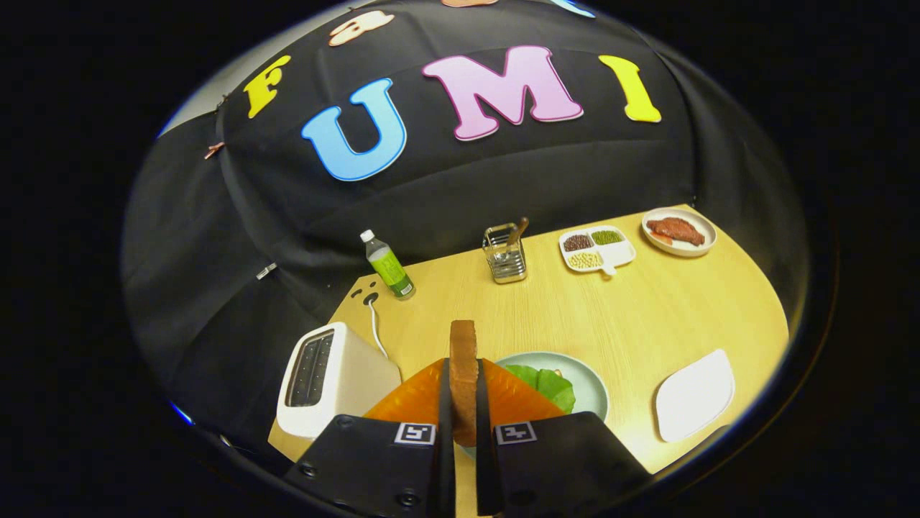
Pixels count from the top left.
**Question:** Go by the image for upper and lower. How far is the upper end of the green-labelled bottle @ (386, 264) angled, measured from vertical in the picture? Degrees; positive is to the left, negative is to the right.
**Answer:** 34

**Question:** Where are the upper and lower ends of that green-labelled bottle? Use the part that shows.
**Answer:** (365, 231) and (409, 297)

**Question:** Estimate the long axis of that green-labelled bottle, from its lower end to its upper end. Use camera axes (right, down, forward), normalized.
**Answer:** x=-0.49, y=-0.86, z=-0.15

